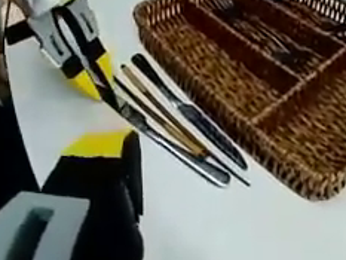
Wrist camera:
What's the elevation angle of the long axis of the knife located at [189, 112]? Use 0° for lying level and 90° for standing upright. 0°
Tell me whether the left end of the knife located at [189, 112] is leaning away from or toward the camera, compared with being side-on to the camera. Away
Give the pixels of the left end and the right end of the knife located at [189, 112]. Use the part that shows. [133, 56] and [249, 164]
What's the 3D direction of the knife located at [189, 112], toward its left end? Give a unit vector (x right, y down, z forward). [-0.59, -0.60, 0.55]
